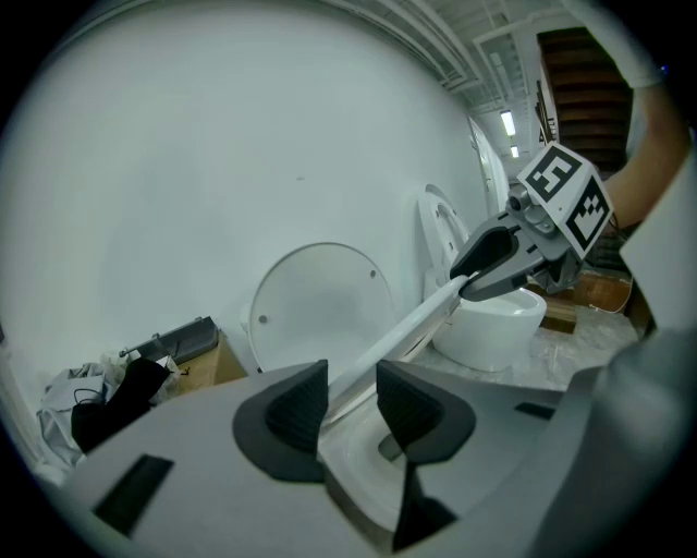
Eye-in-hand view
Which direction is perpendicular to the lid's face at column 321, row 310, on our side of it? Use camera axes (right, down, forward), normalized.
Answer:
(0.53, 0.02, -0.85)
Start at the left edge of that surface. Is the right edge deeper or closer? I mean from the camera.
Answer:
deeper
